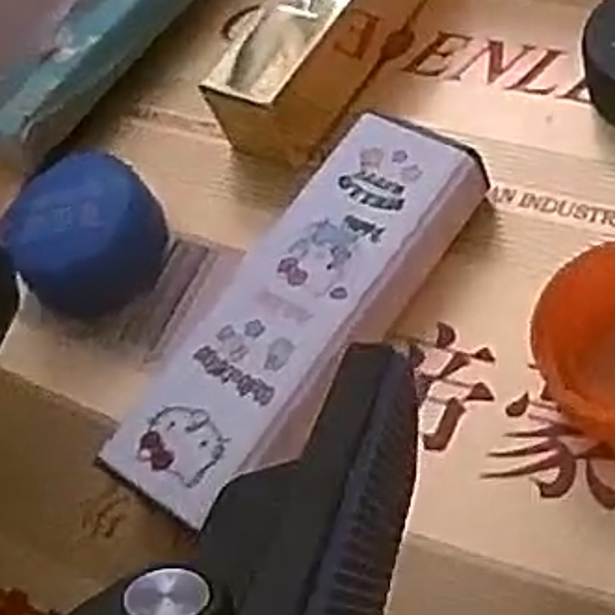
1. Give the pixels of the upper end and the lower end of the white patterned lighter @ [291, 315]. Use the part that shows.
[439, 127] and [147, 504]
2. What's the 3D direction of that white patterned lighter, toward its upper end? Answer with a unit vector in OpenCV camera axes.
[0.60, -0.77, 0.21]
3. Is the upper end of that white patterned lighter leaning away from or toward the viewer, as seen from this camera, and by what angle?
12° away from the viewer
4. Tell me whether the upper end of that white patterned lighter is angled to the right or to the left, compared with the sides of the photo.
to the right
